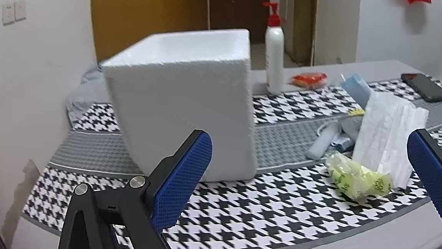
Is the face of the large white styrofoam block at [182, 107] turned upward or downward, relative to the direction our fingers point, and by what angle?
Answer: 2 degrees downward
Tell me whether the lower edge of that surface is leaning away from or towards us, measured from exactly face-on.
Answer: away from us
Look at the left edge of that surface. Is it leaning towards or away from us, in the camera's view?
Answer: away from us
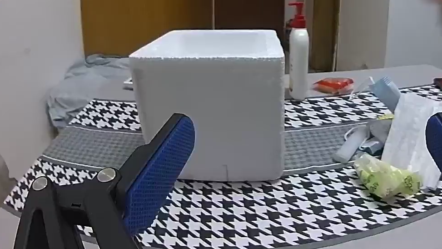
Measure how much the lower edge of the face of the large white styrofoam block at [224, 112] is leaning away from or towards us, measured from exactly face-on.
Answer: 26 degrees away from us
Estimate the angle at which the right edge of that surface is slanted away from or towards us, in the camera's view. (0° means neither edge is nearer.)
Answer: 7 degrees towards us
